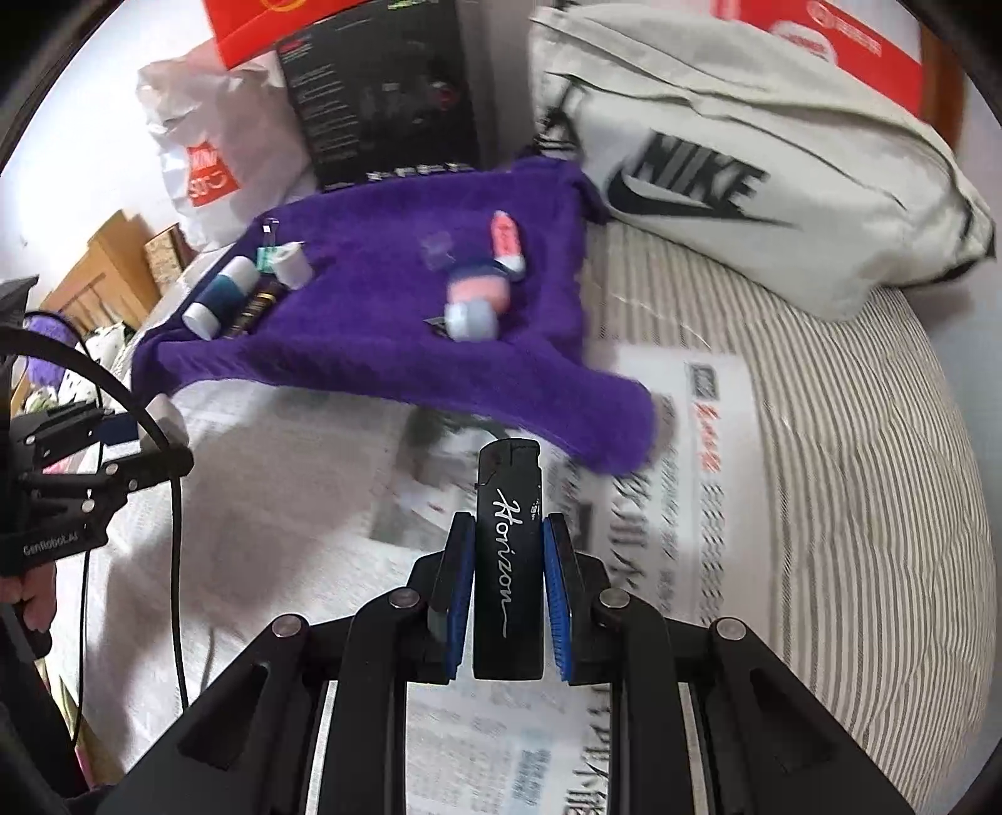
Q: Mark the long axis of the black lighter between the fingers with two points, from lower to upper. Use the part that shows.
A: column 507, row 680 and column 512, row 439
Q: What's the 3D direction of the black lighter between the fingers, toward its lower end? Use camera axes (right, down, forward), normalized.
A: [-0.03, 0.88, -0.46]
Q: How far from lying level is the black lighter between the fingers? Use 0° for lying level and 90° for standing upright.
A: 7 deg.
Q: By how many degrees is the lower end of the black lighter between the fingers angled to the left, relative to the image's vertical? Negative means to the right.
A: 1
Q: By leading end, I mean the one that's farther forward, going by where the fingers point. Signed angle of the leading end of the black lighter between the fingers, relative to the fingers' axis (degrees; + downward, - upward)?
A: -50
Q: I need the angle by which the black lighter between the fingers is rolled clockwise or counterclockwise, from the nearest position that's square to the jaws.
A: 2 deg CW.
